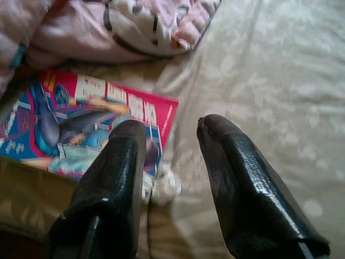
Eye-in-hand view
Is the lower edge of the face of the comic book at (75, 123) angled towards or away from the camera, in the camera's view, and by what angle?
towards the camera by 35 degrees
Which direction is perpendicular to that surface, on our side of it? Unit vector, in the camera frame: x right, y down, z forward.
x=0.09, y=-0.54, z=-0.84
